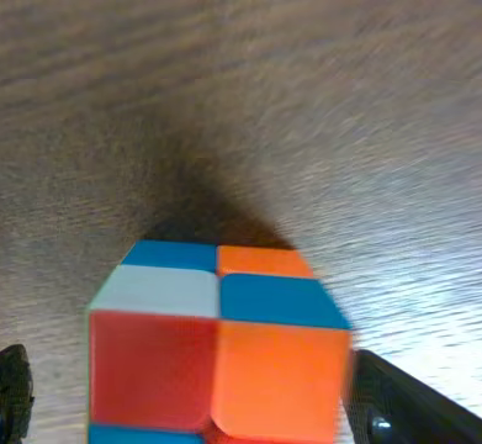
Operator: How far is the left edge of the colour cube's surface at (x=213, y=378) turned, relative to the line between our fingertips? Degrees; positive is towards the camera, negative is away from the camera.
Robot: -3
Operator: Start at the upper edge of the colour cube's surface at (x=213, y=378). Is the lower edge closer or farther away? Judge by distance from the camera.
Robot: farther away
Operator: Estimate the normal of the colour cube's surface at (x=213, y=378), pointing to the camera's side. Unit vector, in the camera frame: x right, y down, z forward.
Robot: x=0.07, y=0.14, z=-0.99
